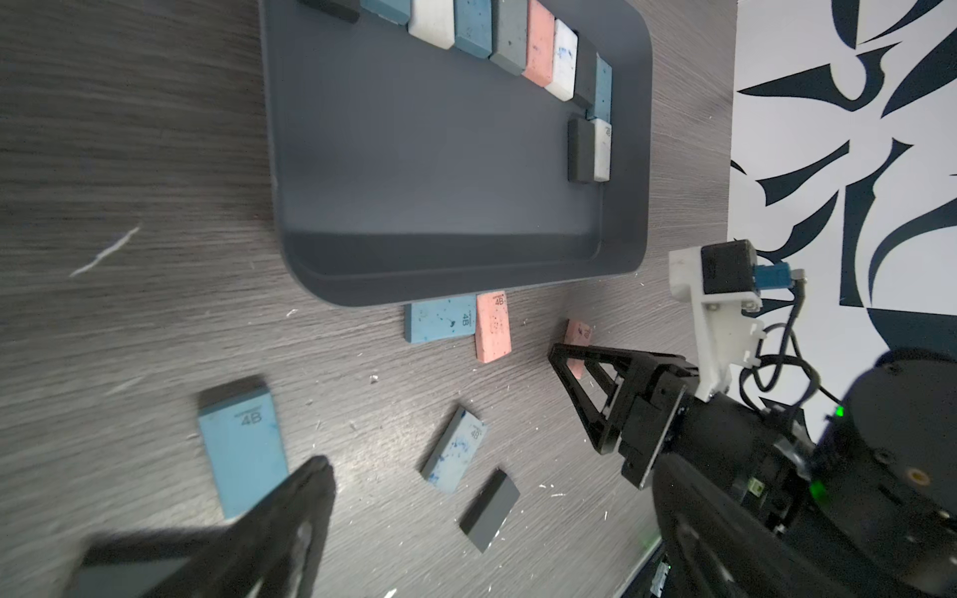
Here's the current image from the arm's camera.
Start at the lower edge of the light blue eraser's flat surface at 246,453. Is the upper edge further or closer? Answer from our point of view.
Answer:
closer
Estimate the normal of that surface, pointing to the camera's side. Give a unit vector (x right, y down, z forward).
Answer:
x=0.61, y=0.11, z=-0.78
